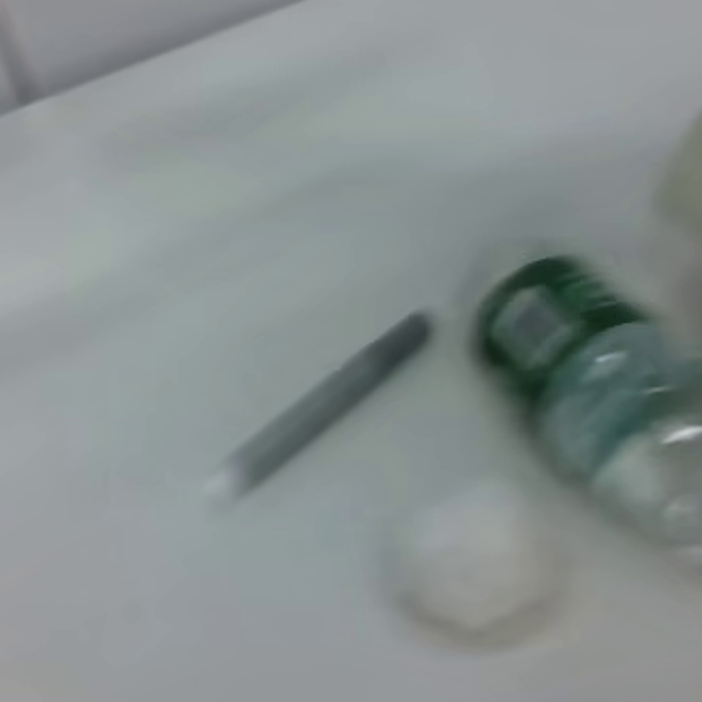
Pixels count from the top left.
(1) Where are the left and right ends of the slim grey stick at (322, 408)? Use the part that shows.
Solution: (213, 498) and (431, 320)
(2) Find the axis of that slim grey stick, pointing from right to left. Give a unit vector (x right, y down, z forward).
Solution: x=-0.70, y=0.56, z=-0.43
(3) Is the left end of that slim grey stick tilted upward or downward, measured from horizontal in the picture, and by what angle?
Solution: Down by 39 degrees
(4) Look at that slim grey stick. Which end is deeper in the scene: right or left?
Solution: Right
